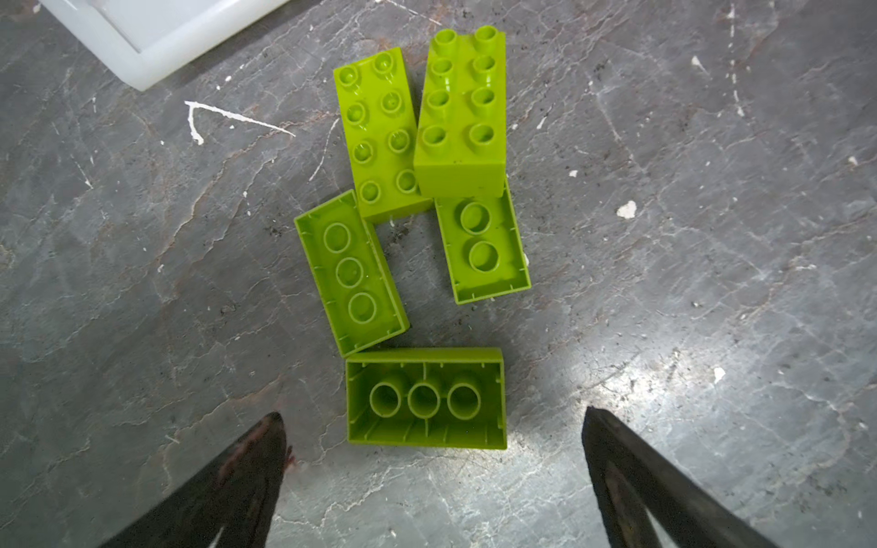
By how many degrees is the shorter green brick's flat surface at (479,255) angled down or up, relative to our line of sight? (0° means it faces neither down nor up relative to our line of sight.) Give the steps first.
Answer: Normal (right, down, forward): (-0.18, 0.10, -0.98)
Result: 2 degrees down.
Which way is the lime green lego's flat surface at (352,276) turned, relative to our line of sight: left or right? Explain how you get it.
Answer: Normal (right, down, forward): (-0.16, 0.01, -0.99)
Result: Left.
